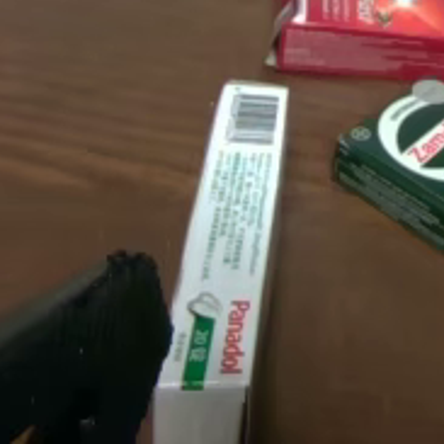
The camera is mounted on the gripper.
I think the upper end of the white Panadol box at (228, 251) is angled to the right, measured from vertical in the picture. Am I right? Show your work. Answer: Ends: upper (254, 83); lower (198, 443)
Result: yep
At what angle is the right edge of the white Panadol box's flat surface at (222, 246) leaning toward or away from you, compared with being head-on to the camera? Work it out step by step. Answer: Normal (right, down, forward): [-0.03, -0.68, -0.74]
Result: toward by 3 degrees
